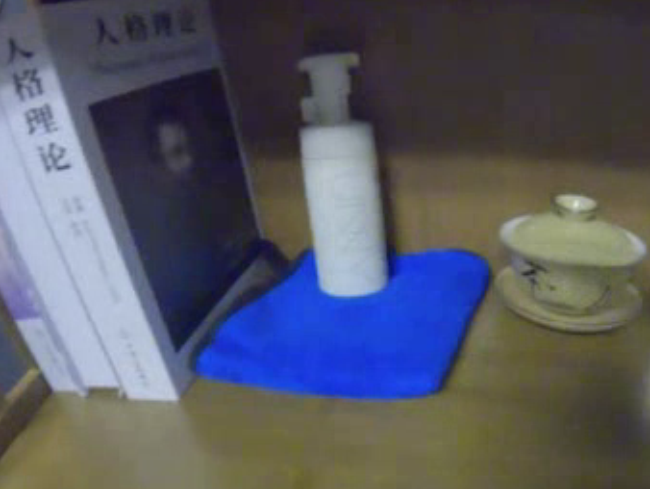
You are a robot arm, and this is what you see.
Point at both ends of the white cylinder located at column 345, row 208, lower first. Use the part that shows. column 355, row 296 and column 335, row 123
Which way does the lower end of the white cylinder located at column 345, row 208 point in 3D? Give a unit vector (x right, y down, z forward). (0.11, 0.96, 0.27)
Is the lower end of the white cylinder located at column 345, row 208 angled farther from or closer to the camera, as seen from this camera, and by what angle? Farther from the camera by 13 degrees
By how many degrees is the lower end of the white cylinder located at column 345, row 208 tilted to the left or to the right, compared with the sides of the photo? To the right by 6 degrees
